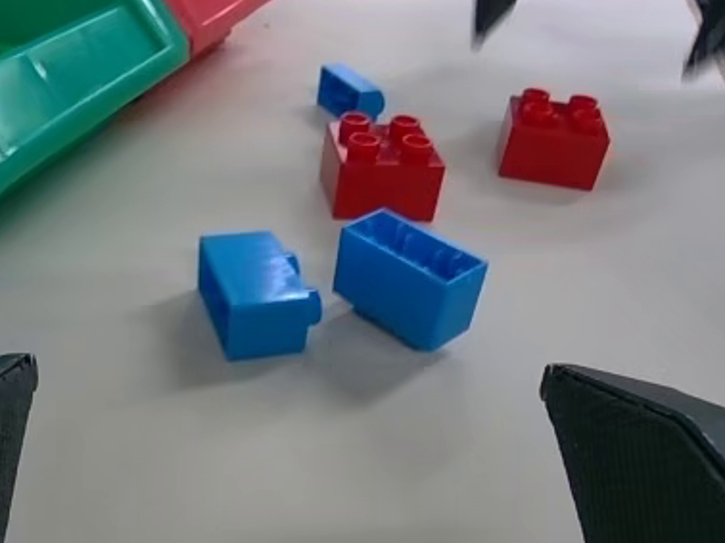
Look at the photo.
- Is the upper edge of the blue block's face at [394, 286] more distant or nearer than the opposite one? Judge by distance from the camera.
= nearer
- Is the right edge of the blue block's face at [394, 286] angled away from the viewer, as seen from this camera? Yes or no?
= no
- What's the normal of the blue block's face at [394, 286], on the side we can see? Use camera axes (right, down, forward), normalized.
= [-0.62, 0.36, -0.70]
